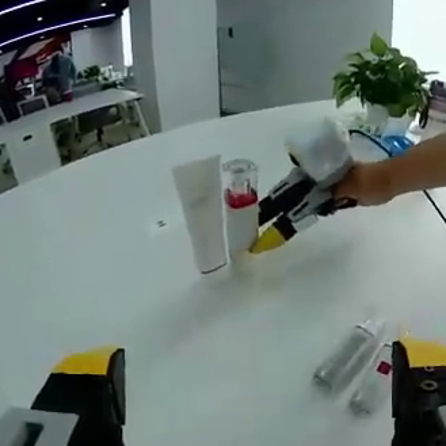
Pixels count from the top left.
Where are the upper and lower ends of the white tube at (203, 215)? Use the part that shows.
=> (194, 159) and (214, 271)
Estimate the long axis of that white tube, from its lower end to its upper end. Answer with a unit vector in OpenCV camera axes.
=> (-0.12, -0.83, -0.54)
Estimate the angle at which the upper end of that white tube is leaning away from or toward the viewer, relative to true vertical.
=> 3 degrees away from the viewer.
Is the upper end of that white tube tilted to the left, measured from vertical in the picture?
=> Yes.
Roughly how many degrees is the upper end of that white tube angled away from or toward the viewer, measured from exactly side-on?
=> 32 degrees toward the viewer.
